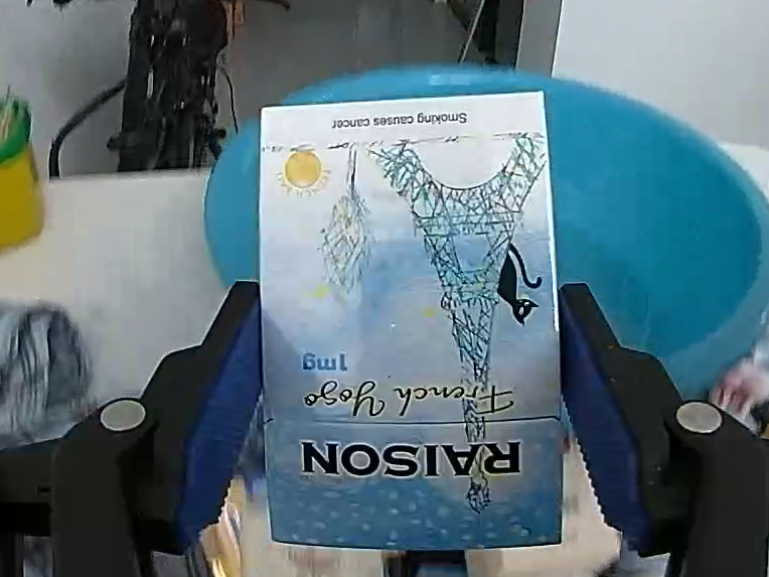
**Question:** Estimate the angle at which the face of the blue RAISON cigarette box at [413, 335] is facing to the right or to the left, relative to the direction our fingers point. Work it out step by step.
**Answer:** Normal (right, down, forward): x=-0.14, y=-0.01, z=-0.99
Fingers: x=0.03, y=-0.49, z=0.87
Result: to the left by 7 deg

